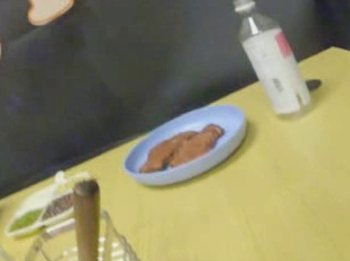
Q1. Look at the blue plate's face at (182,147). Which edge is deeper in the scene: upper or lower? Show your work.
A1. Normal (right, down, forward): [-0.47, -0.82, -0.34]
Result: Upper

